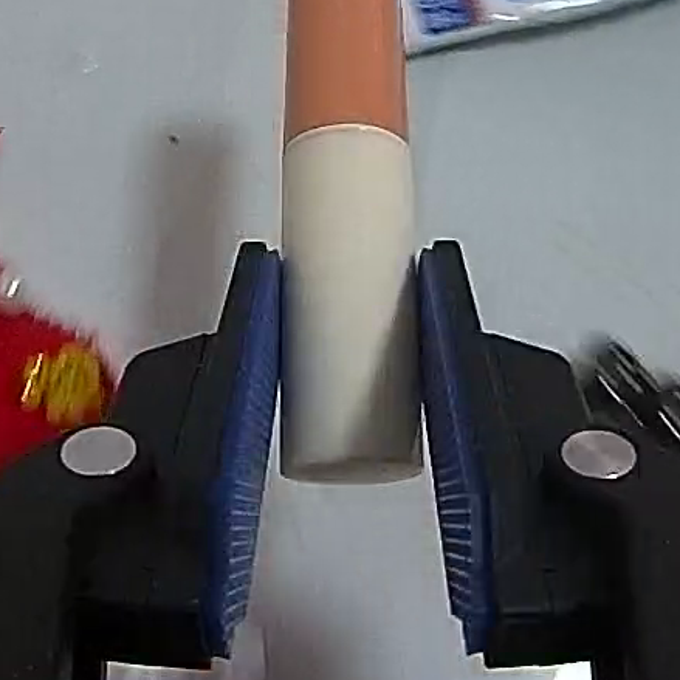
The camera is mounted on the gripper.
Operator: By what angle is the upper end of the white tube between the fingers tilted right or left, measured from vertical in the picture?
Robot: Left by 1 degree.
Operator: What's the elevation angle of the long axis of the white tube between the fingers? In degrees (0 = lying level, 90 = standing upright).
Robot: 0 degrees.
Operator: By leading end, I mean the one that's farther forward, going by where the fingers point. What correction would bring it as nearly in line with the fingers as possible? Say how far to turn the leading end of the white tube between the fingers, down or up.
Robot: Turn it down by 39 degrees.
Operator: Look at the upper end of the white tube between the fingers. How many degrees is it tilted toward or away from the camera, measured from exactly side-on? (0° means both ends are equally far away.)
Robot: Away by 21 degrees.
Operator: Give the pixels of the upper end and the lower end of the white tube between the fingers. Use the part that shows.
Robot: (345, 124) and (353, 481)
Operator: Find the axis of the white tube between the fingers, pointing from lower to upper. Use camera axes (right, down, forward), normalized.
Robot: (-0.02, -0.95, 0.31)
